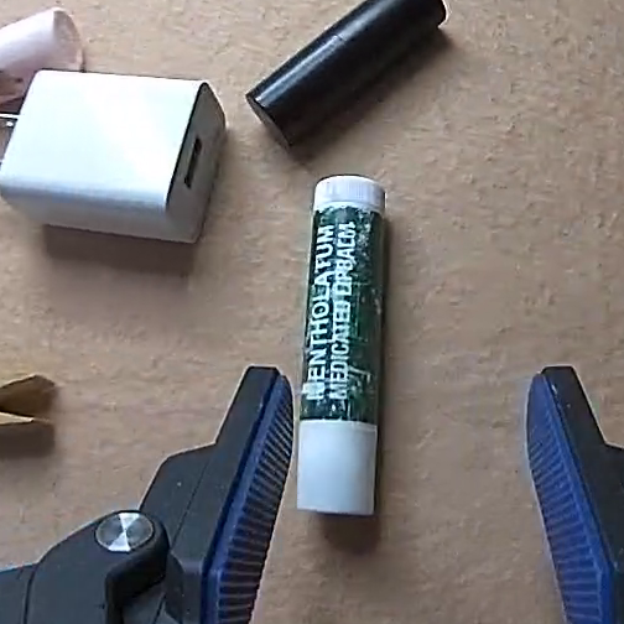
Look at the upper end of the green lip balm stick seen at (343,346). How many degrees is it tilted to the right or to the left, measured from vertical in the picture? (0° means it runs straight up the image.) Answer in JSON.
{"direction": "right", "degrees": 3}
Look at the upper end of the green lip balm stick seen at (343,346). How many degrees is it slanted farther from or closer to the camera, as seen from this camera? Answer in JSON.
{"direction": "farther", "degrees": 11}
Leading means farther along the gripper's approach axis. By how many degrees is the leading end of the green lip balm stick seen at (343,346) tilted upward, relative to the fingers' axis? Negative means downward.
53
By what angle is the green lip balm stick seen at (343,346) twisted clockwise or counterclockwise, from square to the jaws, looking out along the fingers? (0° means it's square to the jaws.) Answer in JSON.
{"direction": "CW", "degrees": 2}
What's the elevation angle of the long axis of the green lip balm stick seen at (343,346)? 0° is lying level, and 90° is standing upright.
1 deg.
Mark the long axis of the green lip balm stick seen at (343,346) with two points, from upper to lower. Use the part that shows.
(352,176) and (336,516)
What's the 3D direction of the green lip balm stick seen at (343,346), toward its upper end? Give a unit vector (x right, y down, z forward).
(0.06, -0.97, 0.23)
